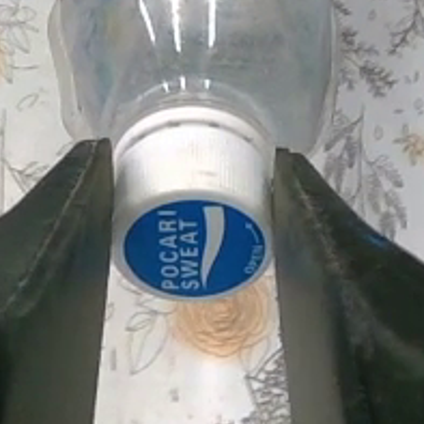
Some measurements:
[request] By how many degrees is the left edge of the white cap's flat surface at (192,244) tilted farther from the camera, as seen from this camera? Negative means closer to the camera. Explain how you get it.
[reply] Normal (right, down, forward): (0.02, 0.60, -0.80)
Result: 0
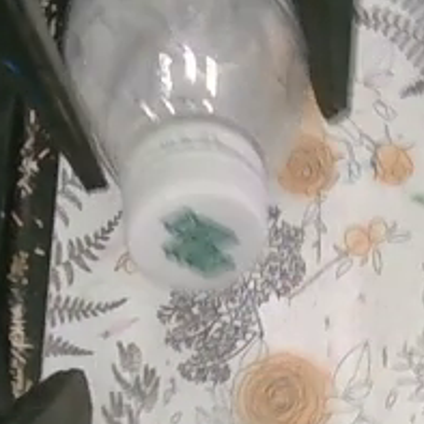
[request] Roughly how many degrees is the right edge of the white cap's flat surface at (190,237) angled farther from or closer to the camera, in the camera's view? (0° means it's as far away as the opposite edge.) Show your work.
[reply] Normal (right, down, forward): (0.03, 0.60, -0.80)
Result: 1 degree farther.
